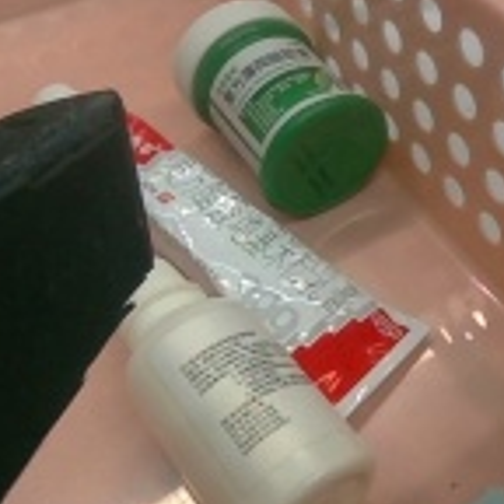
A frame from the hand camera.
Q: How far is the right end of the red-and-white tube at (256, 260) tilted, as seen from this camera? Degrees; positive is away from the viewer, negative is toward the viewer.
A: -27
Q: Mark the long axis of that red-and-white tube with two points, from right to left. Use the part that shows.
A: (391, 381) and (114, 133)
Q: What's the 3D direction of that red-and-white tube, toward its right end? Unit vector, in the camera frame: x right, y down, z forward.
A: [0.66, 0.61, -0.44]
